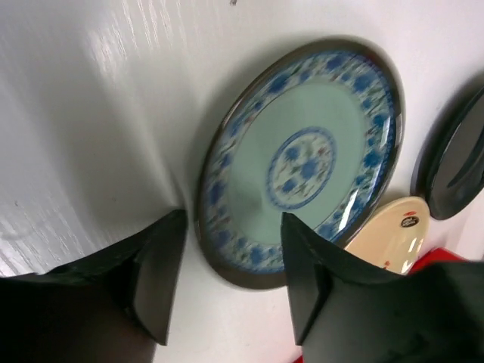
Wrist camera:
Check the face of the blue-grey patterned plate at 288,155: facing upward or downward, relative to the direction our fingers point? up
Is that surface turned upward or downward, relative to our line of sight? down
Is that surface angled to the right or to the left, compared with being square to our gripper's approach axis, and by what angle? 32° right
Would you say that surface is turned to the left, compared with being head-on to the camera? no
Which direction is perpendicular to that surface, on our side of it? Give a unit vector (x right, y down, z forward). (0.49, 0.42, -0.77)
